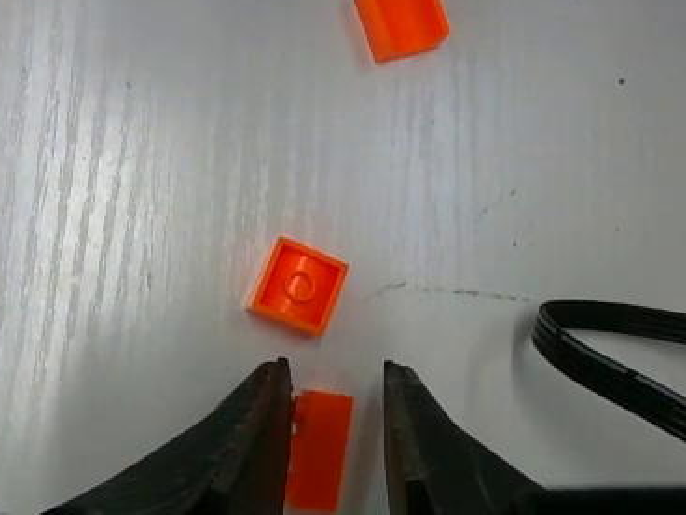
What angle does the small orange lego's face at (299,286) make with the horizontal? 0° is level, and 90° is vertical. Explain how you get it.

Normal (right, down, forward): (0.06, -0.11, -0.99)
Up: (0.24, -0.13, -0.96)
Result: 10 deg.

